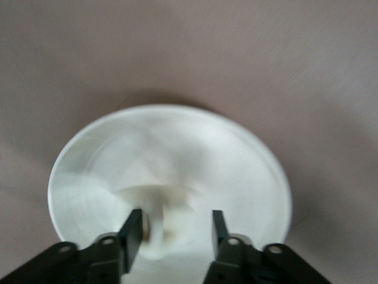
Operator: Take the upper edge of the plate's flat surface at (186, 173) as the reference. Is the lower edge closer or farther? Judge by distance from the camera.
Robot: farther
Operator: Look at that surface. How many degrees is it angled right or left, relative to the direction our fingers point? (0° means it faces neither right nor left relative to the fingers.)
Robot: left by 1°
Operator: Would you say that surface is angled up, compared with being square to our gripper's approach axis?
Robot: nope
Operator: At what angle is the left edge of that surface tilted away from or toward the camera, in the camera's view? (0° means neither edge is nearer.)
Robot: away by 2°
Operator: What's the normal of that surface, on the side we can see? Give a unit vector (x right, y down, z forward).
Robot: [-0.02, 0.39, -0.92]
